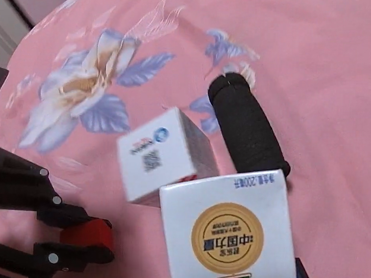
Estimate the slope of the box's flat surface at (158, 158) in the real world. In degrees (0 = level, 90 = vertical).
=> 10 deg
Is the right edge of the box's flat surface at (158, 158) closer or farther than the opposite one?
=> Closer
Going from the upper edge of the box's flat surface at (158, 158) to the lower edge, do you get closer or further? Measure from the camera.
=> Closer
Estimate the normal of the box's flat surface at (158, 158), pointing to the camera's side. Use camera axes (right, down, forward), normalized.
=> [-0.38, -0.37, -0.85]
